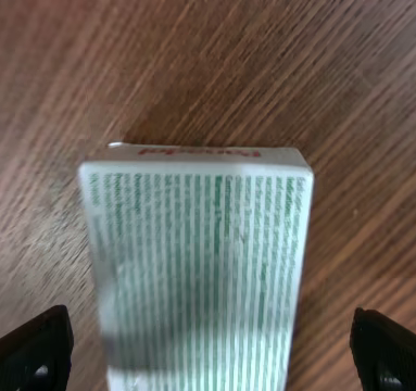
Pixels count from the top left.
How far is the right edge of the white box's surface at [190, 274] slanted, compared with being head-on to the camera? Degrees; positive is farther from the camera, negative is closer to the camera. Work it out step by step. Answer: Normal (right, down, forward): (-0.01, 0.37, -0.93)
Result: -4
